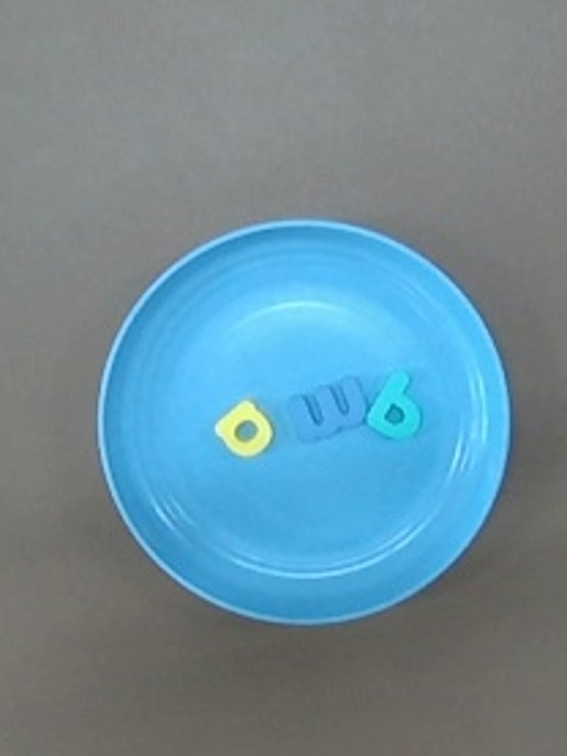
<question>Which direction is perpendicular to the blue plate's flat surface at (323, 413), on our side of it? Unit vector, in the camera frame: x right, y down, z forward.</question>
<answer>x=-0.04, y=0.11, z=-0.99</answer>
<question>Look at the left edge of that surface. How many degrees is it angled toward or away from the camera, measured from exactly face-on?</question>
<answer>0°</answer>
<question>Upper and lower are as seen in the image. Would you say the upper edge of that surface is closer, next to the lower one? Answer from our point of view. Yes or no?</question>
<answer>Yes</answer>
